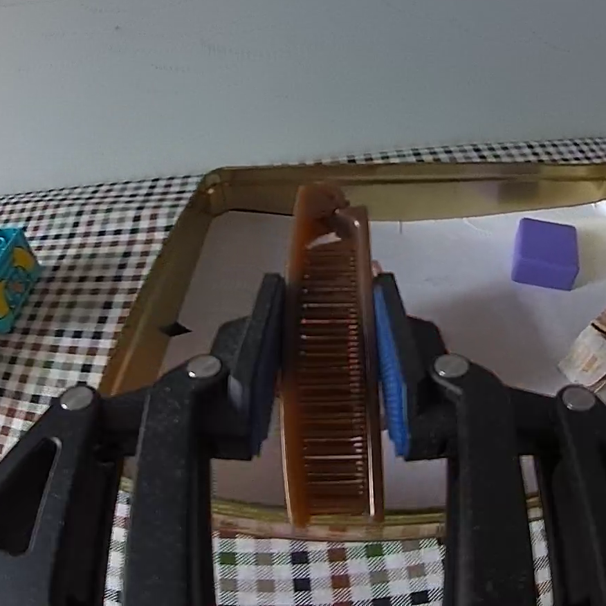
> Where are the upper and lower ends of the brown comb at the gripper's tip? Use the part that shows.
[329, 184] and [331, 525]
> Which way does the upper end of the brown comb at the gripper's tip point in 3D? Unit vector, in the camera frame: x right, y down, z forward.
[0.03, -0.90, 0.43]
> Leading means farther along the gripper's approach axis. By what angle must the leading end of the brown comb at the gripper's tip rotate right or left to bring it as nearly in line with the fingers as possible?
0 degrees
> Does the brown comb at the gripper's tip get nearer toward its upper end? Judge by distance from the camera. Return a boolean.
False
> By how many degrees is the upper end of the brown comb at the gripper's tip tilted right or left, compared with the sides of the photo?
0 degrees
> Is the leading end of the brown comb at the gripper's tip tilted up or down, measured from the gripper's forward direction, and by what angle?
33 degrees up
